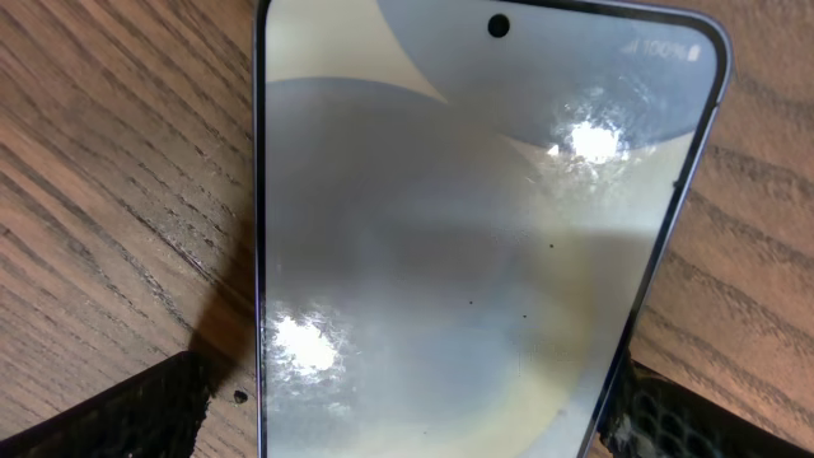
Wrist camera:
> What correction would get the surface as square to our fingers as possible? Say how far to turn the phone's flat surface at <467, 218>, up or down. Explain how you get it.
Normal (right, down, forward): [-0.01, 0.33, -0.94]
Fingers: [0.01, -0.44, 0.90]
Result: turn it 7 deg down
